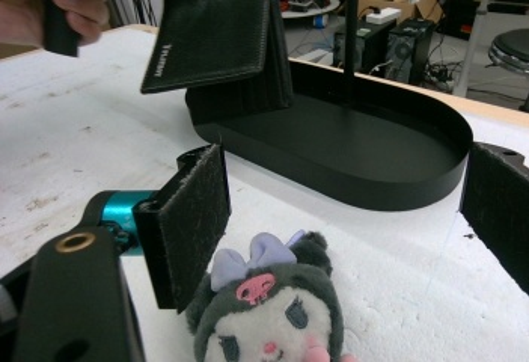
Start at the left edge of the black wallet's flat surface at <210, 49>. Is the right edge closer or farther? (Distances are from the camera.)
Closer
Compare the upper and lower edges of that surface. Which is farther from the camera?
The upper edge
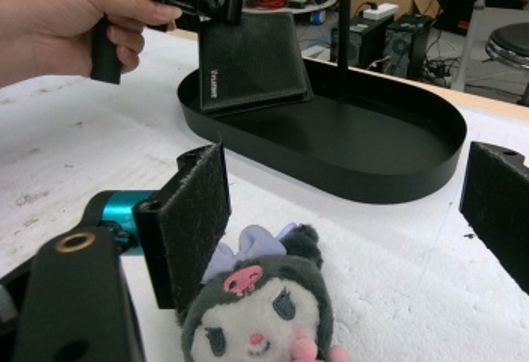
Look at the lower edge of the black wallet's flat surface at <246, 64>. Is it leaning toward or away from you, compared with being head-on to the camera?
Toward me
